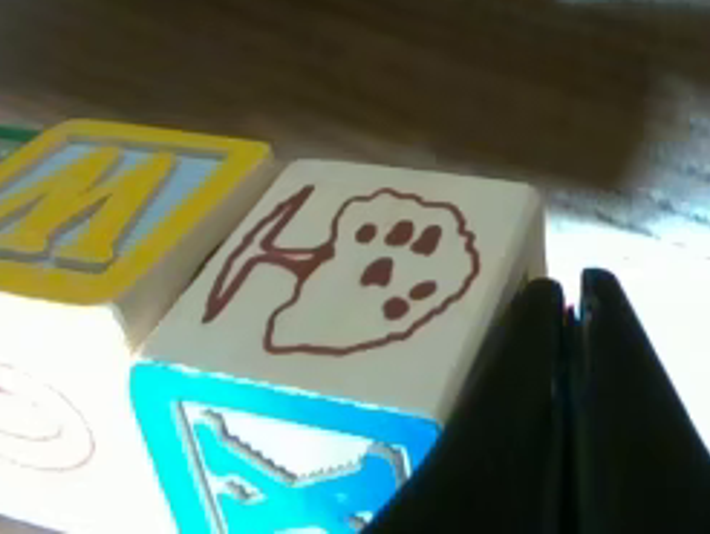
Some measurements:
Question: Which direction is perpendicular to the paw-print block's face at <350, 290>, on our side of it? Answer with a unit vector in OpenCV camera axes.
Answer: (-0.19, -0.70, -0.68)

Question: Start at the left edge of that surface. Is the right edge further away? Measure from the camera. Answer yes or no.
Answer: No.

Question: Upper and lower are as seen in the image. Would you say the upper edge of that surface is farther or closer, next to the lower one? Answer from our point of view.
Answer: Farther.

